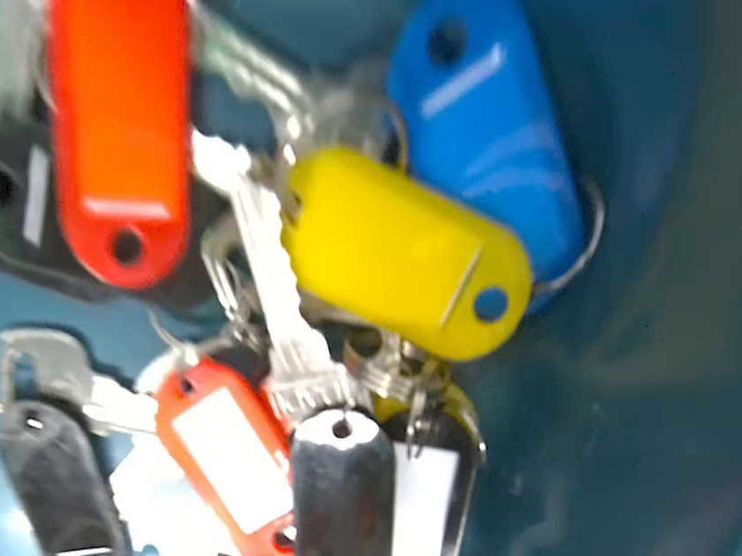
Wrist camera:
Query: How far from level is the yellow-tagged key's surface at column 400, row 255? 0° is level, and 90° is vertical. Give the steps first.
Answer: Normal (right, down, forward): [0.06, 0.13, -0.99]
Up: [0.11, 0.10, -0.99]
Result: 3 degrees
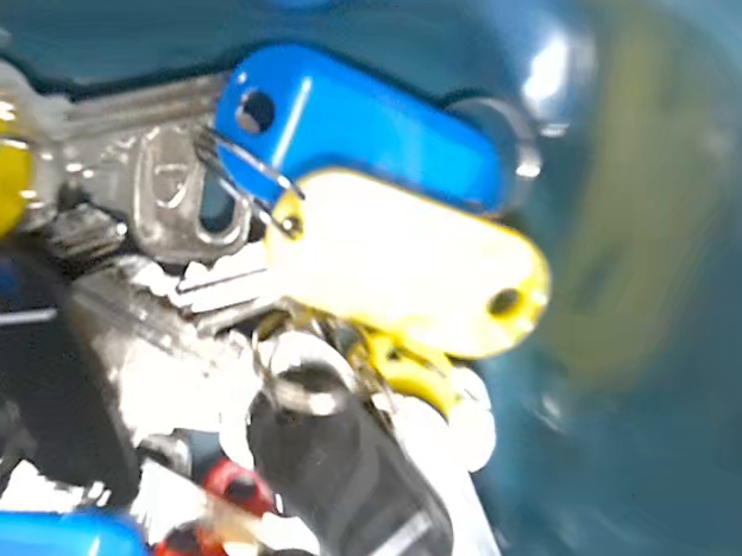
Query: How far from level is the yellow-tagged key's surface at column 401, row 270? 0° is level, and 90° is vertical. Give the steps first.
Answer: Normal (right, down, forward): [0.25, 0.34, -0.90]
Up: [0.24, 0.24, -0.94]
Result: 6 degrees
